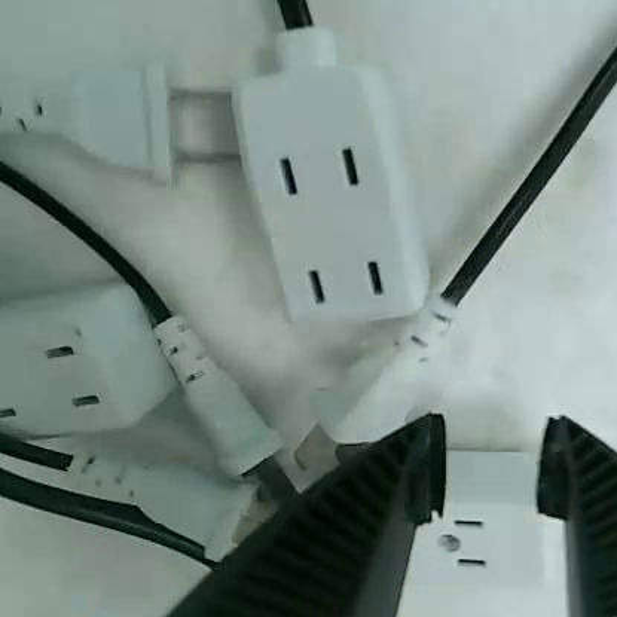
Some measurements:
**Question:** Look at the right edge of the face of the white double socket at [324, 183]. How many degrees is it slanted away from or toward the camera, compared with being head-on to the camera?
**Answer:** toward the camera by 14°

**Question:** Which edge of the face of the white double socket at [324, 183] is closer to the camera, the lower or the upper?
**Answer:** the upper edge

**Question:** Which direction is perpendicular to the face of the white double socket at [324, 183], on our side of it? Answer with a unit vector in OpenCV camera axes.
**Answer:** (-0.25, 0.31, -0.92)

